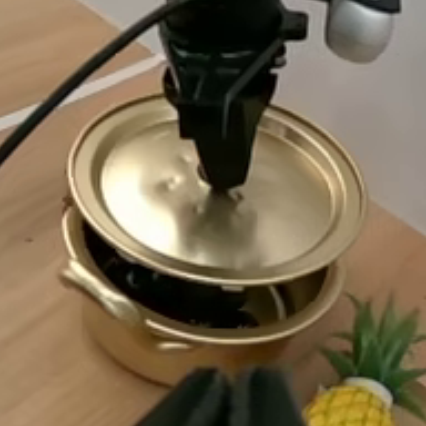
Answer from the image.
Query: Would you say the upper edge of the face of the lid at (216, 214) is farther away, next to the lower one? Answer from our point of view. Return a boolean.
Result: true
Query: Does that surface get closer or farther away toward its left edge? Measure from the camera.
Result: closer
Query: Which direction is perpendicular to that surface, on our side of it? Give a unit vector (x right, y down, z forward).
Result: x=0.21, y=-0.71, z=-0.67
